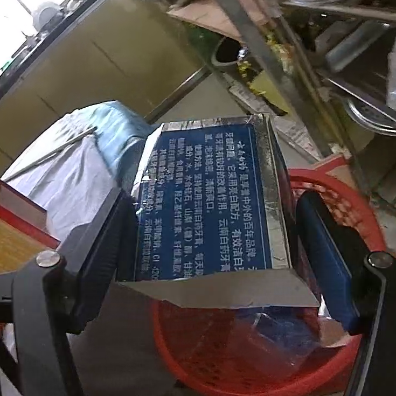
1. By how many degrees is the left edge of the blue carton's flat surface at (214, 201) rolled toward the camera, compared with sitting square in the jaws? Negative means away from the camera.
-10
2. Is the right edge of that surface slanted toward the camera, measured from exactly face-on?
Yes
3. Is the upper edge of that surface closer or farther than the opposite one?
Farther
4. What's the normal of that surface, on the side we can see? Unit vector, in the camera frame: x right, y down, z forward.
x=-0.19, y=-0.52, z=-0.83
